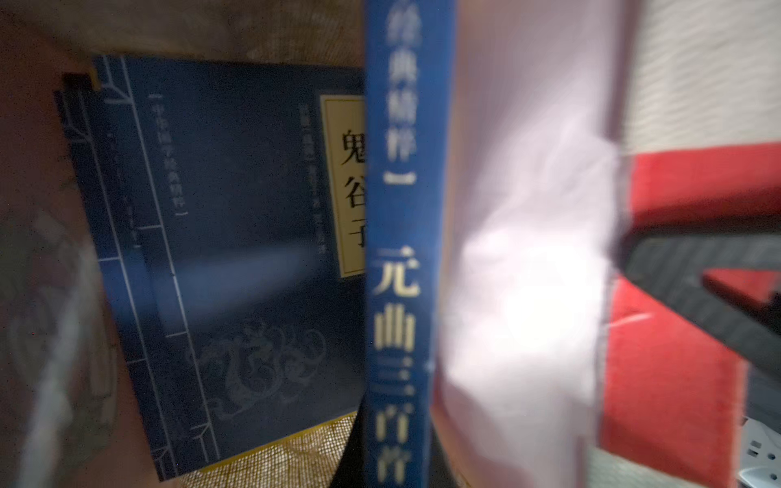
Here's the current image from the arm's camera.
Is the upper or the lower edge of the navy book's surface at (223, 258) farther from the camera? lower
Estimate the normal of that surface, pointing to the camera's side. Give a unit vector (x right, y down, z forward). (0.31, 0.20, -0.93)
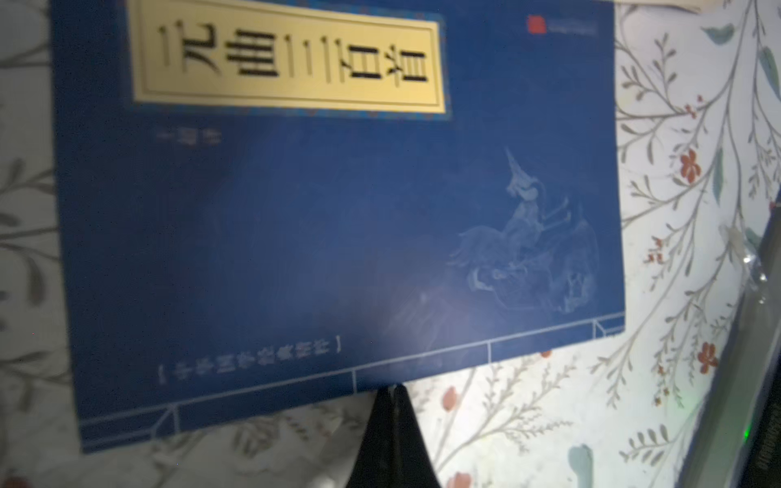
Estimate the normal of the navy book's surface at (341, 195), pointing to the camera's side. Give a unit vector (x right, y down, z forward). (0.29, 0.01, -0.96)
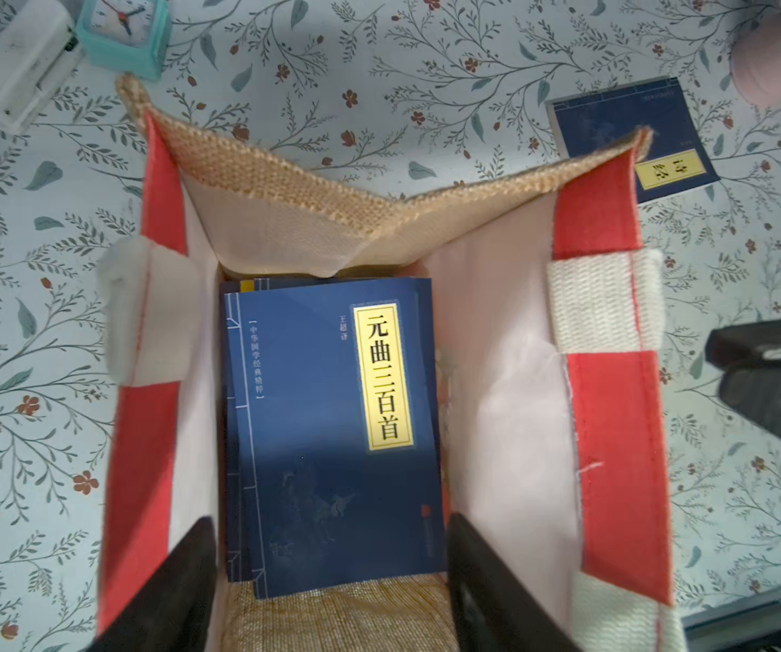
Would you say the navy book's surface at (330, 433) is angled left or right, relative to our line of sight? right
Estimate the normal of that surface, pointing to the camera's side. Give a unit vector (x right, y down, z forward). (0.30, -0.09, -0.95)
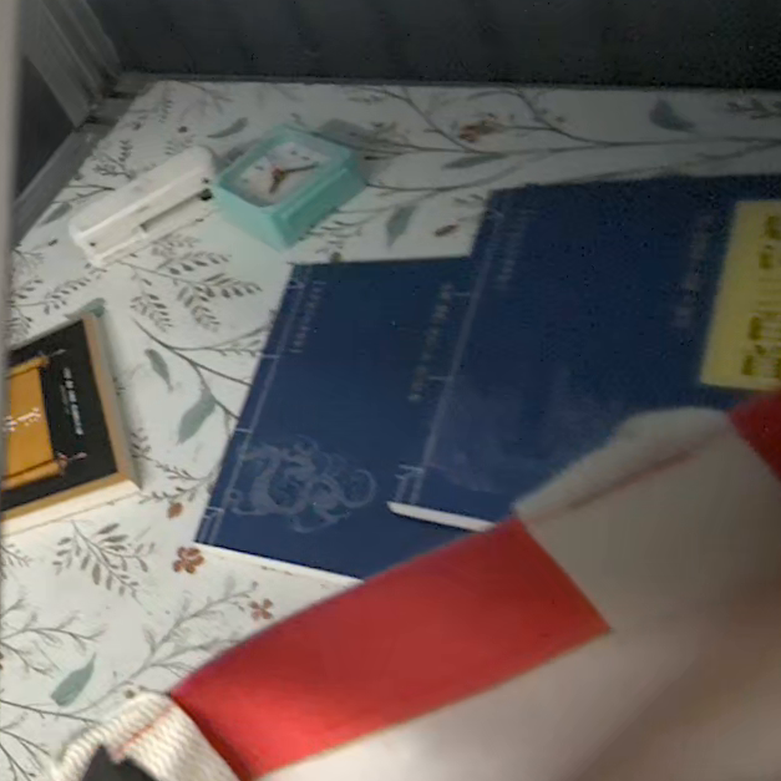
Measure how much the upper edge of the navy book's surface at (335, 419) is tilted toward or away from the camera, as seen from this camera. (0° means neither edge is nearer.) away by 35°
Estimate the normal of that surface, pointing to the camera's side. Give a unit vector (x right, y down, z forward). (-0.26, -0.56, -0.78)
